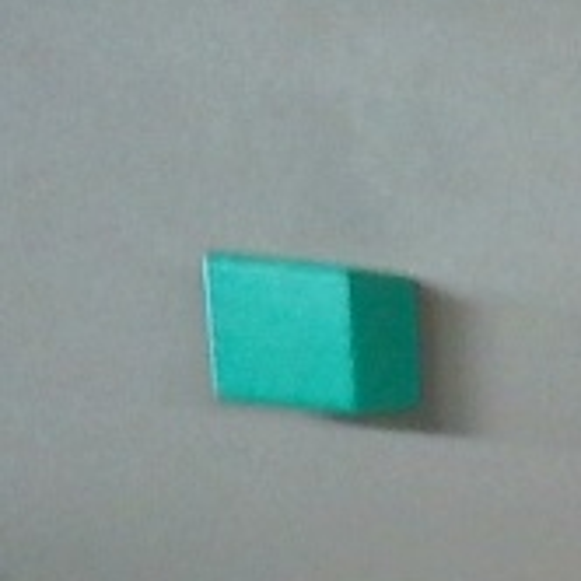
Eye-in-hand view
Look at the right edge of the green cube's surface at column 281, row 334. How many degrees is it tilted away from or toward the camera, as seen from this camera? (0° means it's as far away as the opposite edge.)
27° toward the camera
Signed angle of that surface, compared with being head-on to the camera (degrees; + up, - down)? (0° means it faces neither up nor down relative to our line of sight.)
-3
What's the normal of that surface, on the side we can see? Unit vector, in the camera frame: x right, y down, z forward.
x=-0.44, y=0.01, z=-0.90
